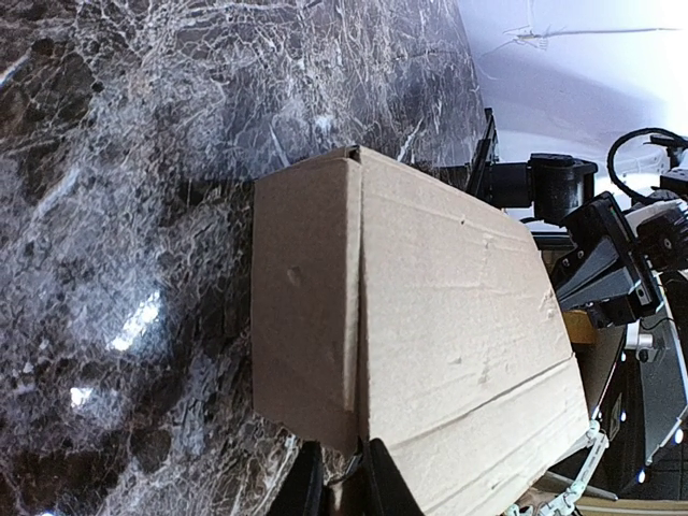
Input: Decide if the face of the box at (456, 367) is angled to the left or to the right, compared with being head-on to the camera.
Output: To the right.
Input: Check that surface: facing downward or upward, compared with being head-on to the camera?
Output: Upward.
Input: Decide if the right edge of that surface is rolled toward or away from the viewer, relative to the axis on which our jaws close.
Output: Away from the viewer.
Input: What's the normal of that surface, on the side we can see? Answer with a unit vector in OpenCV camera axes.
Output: x=0.63, y=-0.28, z=-0.73
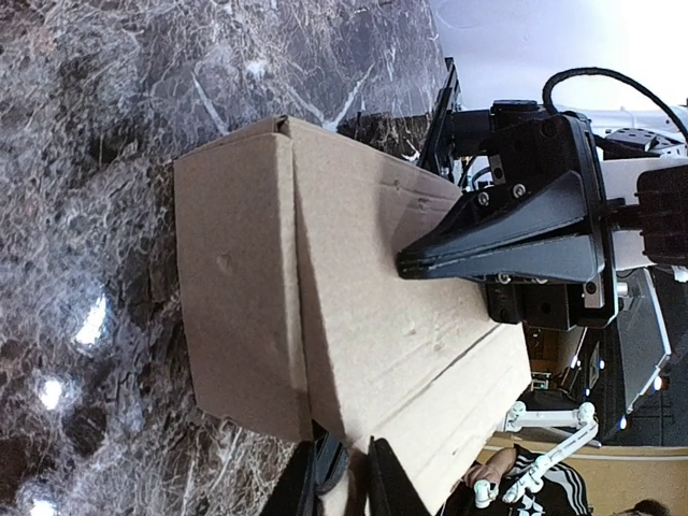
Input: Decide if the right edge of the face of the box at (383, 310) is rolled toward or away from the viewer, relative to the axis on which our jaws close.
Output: Away from the viewer.
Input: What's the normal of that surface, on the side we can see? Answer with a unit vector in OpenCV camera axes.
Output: x=0.74, y=-0.18, z=-0.65
